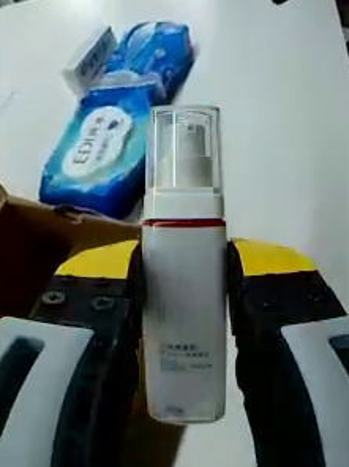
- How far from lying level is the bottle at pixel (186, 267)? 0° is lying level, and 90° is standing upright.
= 25°
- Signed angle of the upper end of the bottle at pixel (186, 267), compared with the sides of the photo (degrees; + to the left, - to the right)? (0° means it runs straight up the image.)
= -1
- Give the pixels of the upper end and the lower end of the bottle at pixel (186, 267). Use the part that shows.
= (188, 106) and (183, 423)
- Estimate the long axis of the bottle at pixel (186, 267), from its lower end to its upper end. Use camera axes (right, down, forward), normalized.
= x=0.02, y=-1.00, z=-0.02
